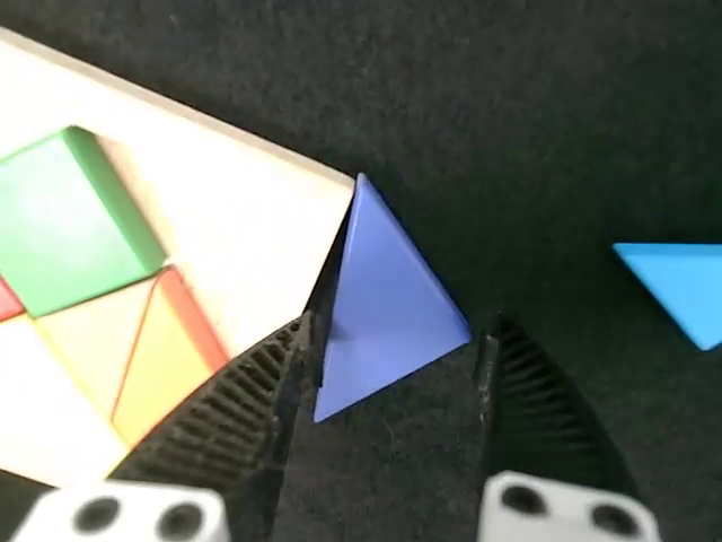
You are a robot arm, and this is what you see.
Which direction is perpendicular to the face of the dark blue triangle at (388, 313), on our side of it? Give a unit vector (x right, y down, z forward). (-0.03, 0.43, -0.90)
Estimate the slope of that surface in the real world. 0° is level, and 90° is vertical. 0 degrees
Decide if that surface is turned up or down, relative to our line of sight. Down
